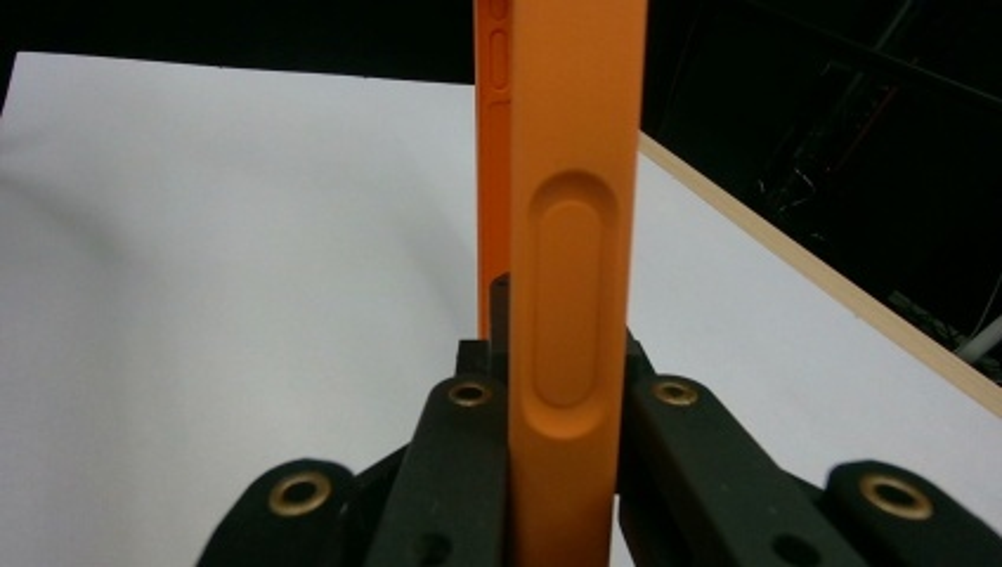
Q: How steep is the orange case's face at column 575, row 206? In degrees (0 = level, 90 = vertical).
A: 71°
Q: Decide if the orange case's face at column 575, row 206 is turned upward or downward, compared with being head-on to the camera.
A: downward
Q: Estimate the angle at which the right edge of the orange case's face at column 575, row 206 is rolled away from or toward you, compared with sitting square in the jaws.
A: 4° toward me
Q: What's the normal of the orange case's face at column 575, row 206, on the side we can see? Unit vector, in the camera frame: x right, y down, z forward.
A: (-0.07, 0.30, -0.95)
